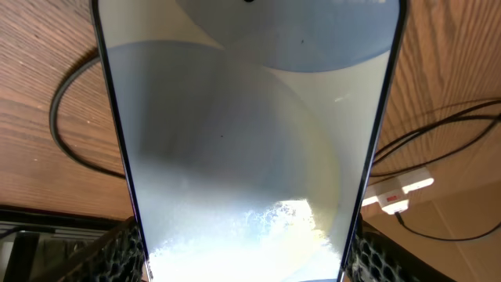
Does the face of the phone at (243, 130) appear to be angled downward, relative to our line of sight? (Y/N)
Y
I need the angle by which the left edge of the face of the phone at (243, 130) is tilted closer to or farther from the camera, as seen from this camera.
farther from the camera by 3°
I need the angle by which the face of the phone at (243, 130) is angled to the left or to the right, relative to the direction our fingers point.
0°
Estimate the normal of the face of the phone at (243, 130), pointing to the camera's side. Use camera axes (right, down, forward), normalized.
(-0.01, 0.39, -0.92)
